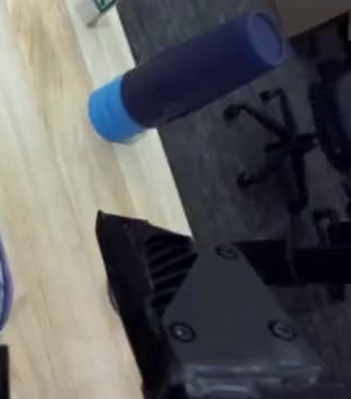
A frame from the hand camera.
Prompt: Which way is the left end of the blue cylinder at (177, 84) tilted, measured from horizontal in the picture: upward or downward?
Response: Down

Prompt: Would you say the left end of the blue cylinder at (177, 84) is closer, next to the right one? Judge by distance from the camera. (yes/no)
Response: No

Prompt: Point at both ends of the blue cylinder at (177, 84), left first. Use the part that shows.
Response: (93, 124) and (280, 34)

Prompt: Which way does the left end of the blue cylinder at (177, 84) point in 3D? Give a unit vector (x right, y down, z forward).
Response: x=-0.81, y=0.19, z=0.55

